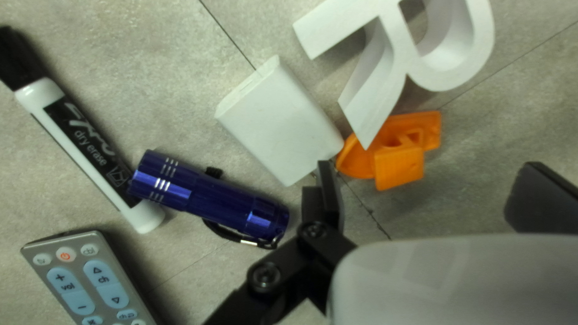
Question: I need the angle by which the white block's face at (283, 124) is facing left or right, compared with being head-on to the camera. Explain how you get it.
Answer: Normal (right, down, forward): (0.08, 0.51, -0.86)
Result: 4 degrees right

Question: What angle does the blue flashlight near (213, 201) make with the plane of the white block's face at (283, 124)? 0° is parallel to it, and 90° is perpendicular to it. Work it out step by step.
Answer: Ends: left (135, 170); right (286, 229)
Axis, right to left (right, down, forward): (-0.85, -0.40, -0.35)
Other normal: (0.08, 0.51, -0.86)
Result: 1 degree

